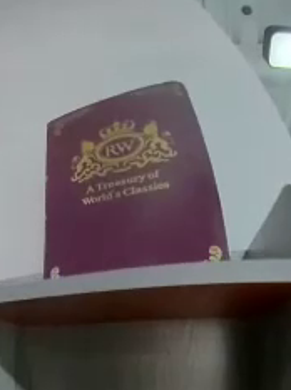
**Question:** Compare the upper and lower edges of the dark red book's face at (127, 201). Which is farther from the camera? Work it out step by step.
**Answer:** Normal (right, down, forward): (-0.20, -0.56, -0.81)
Result: upper

